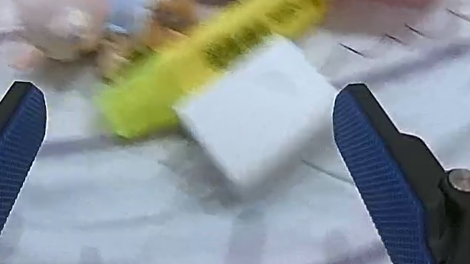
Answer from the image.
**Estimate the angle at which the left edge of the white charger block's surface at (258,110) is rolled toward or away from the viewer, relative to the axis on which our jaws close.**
6 degrees away

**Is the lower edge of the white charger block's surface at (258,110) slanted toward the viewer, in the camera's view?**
yes

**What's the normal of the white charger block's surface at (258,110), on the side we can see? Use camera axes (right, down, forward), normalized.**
[-0.01, -0.31, -0.95]

